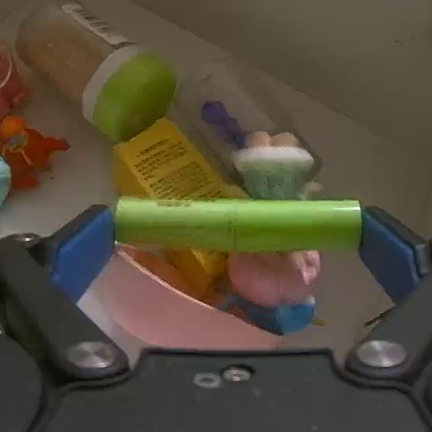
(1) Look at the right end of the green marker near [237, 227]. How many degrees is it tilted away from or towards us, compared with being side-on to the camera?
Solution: 2° towards
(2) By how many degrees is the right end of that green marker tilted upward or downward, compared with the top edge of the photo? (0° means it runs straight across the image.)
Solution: 0°
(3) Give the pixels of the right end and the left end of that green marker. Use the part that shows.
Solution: [361, 225] and [114, 223]
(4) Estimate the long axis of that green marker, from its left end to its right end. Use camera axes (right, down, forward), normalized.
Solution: [1.00, 0.01, -0.08]
